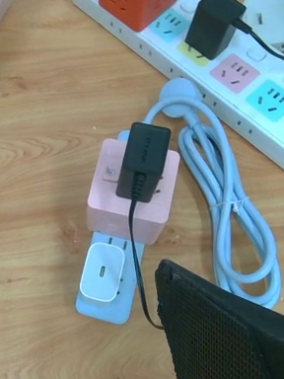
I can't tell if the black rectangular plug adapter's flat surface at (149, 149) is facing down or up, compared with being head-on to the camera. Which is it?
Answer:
Up.
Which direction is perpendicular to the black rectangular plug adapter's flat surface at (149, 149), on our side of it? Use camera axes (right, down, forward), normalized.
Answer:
(0.12, -0.34, -0.93)
